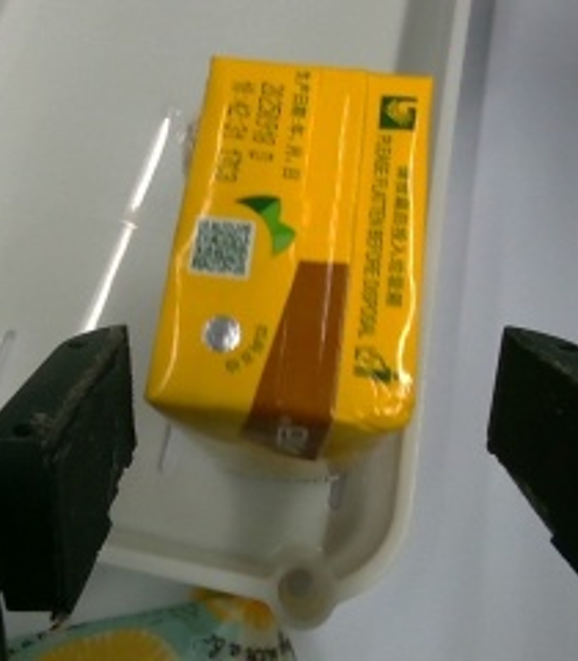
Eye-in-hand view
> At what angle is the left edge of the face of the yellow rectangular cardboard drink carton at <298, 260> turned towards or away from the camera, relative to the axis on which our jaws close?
3 deg away from the camera
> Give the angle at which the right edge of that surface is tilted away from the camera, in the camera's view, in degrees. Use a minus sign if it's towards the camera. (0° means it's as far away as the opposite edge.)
0
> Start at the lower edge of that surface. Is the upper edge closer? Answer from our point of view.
No
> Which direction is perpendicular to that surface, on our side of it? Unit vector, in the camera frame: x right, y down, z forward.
x=-0.01, y=-0.29, z=-0.96
